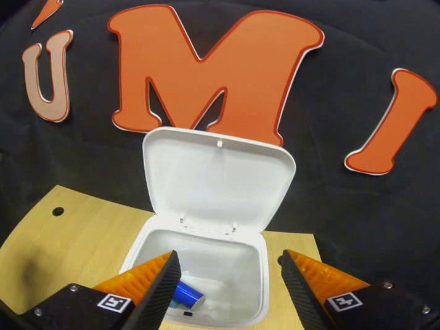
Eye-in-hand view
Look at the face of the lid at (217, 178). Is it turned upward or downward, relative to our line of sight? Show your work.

Normal (right, down, forward): [-0.16, 0.59, -0.79]
Result: Down

